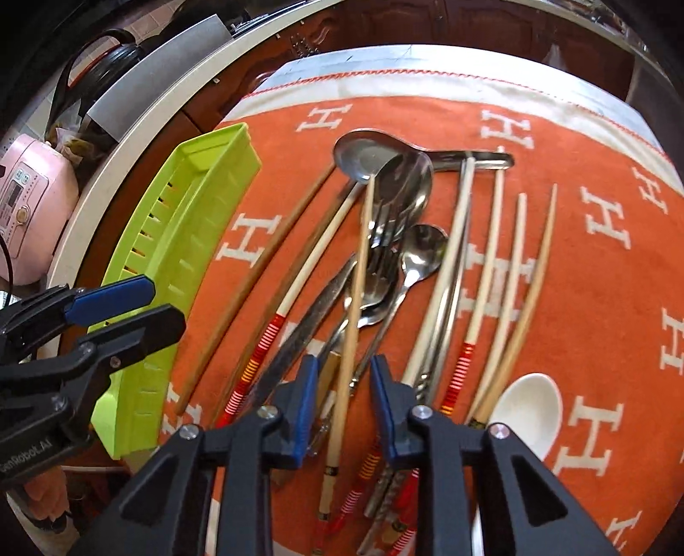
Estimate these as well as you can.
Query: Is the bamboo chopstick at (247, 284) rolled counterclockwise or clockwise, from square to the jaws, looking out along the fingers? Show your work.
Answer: Ends: upper (335, 164); lower (177, 414)
Axis, lower to upper (right, down, forward): (0.52, -0.83, 0.19)
Fingers: (0.00, -0.19, 0.98)
Result: Clockwise.
